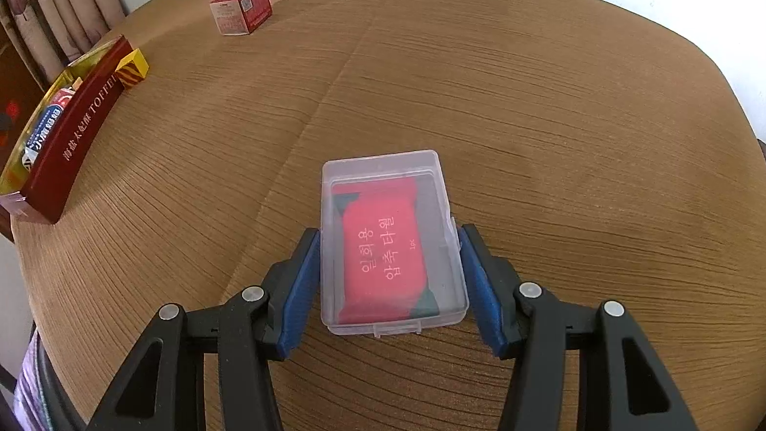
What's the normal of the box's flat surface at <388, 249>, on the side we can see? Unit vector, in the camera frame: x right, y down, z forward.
[-0.09, -0.40, -0.91]
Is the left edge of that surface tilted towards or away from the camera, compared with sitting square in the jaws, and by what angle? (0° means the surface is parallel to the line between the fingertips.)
away from the camera by 4 degrees
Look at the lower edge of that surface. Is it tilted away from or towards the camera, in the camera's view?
towards the camera
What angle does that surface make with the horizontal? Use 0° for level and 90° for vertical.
2 degrees
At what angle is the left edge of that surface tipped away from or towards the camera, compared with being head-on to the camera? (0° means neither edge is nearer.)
away from the camera by 4 degrees
